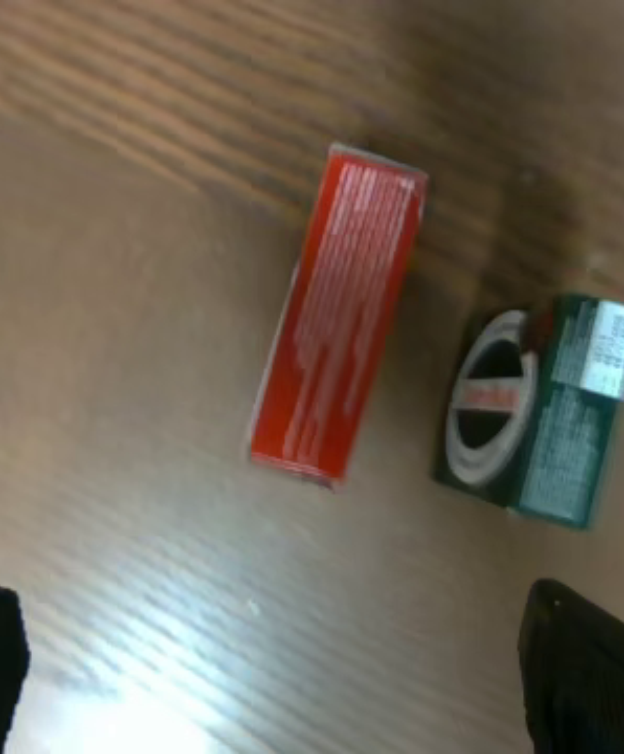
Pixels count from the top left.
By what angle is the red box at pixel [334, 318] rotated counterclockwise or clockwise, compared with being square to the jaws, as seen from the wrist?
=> 18° clockwise
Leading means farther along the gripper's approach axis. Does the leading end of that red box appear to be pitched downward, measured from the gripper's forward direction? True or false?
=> false
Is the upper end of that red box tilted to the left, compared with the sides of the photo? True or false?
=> false
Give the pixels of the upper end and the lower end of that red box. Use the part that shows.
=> [383, 155] and [288, 473]
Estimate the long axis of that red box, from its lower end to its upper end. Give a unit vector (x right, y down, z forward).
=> x=0.29, y=-0.96, z=0.05
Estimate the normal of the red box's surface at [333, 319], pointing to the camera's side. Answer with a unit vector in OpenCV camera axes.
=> x=0.02, y=-0.05, z=-1.00
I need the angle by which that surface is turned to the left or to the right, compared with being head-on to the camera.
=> 3° to the right
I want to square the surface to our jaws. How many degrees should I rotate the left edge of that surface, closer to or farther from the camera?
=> turn it 3° closer to the camera
